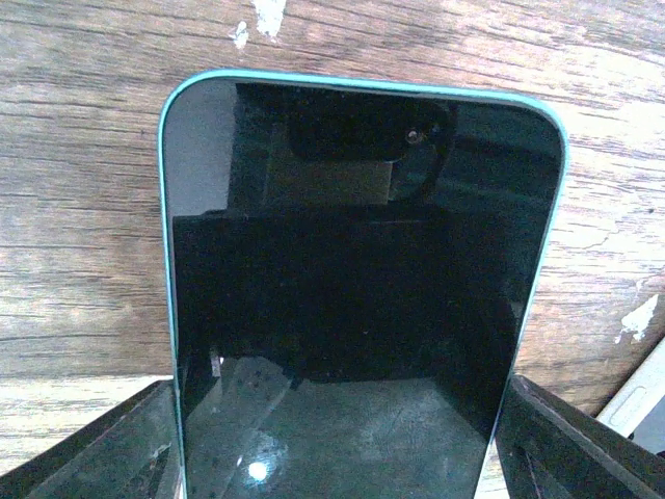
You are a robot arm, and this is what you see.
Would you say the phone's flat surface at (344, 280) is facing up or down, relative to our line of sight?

down

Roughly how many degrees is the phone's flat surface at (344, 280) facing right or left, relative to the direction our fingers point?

5 degrees right

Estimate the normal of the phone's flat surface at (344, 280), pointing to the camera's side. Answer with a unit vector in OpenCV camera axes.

x=0.07, y=0.31, z=-0.95

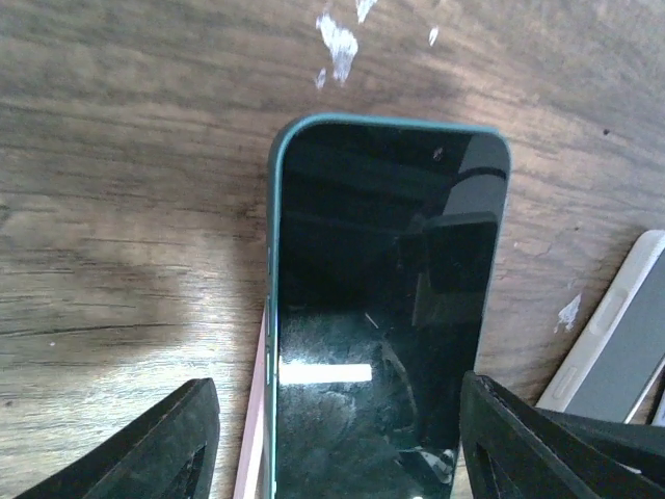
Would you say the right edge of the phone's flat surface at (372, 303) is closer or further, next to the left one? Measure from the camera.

further

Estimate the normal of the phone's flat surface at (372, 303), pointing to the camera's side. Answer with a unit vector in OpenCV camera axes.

x=0.40, y=0.27, z=-0.88

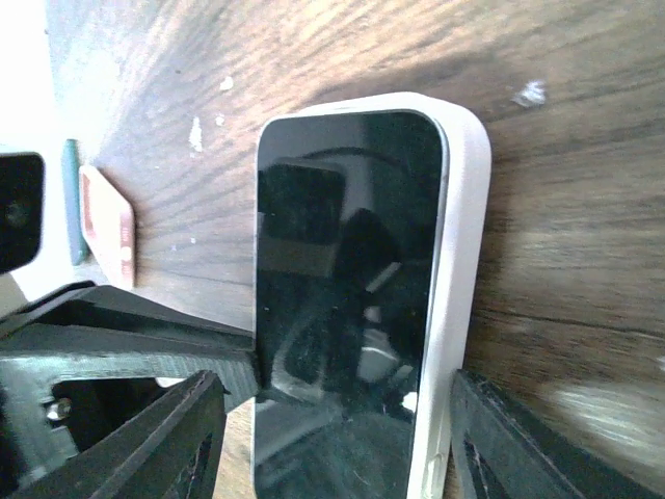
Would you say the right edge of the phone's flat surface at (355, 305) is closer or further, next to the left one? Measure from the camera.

closer

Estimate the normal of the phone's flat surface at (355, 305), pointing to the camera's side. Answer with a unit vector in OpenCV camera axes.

x=-0.74, y=0.10, z=-0.67

